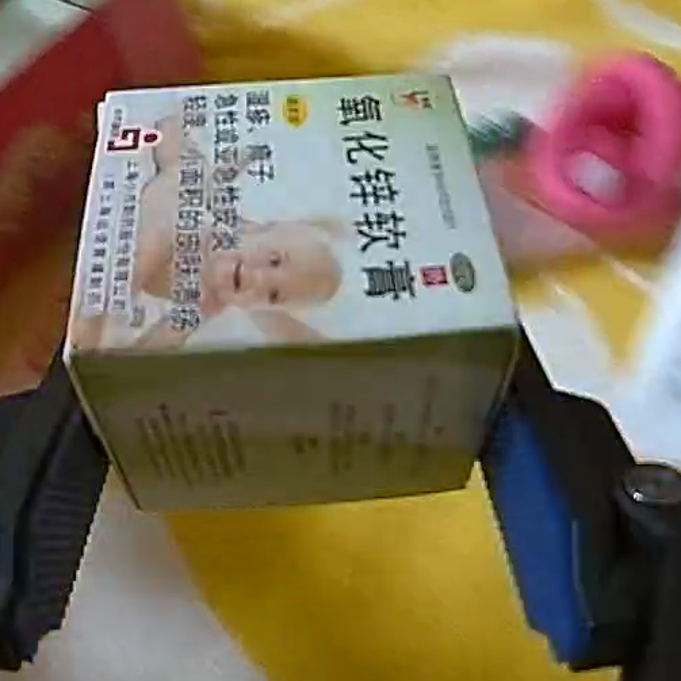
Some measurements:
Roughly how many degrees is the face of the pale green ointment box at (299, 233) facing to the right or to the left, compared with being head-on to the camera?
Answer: To the left by 4 degrees.
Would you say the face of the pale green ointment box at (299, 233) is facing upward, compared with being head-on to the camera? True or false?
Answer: True.
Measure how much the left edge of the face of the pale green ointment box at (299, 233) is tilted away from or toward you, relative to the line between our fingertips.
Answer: Away from me by 4 degrees.
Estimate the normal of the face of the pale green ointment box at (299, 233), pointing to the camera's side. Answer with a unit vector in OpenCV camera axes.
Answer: [-0.01, -0.48, -0.88]
